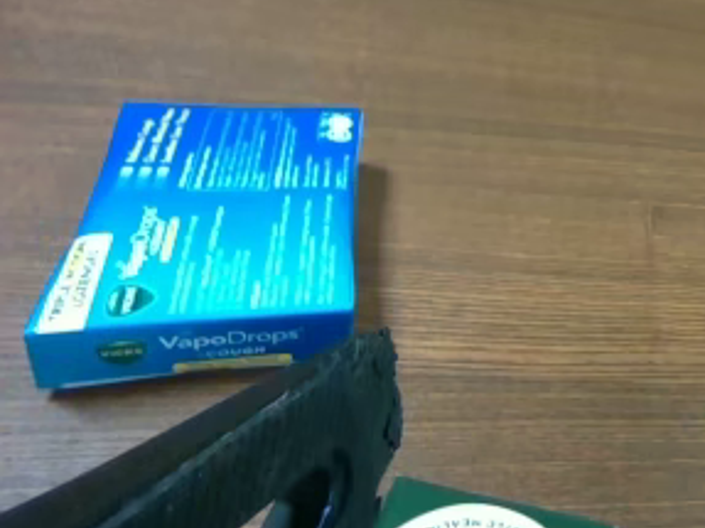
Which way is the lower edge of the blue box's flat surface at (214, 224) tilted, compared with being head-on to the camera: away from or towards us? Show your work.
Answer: Normal (right, down, forward): x=-0.05, y=-0.68, z=-0.73
Result: Towards us
